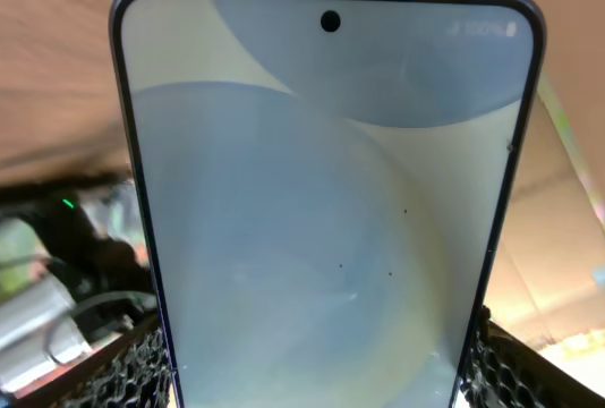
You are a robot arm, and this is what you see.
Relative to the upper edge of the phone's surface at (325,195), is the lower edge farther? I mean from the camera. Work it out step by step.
Normal (right, down, forward): (-0.06, 0.38, -0.92)
Result: Yes
